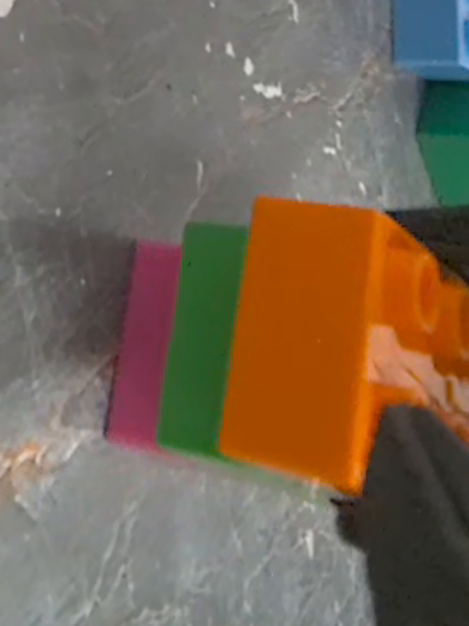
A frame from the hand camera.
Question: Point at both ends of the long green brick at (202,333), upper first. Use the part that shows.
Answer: (216,219) and (186,455)

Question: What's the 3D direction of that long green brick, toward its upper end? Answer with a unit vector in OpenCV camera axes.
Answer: x=0.17, y=-0.99, z=-0.03

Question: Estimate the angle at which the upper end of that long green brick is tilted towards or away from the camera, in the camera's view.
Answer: Towards by 3 degrees.

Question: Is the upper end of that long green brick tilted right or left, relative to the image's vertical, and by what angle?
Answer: Right by 7 degrees.

